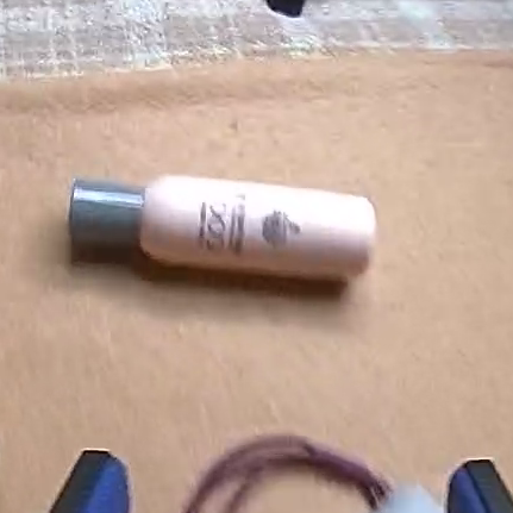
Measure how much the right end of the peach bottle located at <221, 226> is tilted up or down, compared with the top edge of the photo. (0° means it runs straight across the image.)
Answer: 6 degrees down
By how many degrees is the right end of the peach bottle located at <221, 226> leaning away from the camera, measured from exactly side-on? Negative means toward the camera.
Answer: 3
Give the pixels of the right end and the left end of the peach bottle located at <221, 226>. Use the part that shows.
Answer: <374, 242> and <68, 212>
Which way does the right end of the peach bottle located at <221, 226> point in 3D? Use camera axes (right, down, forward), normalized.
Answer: x=0.99, y=0.09, z=0.10
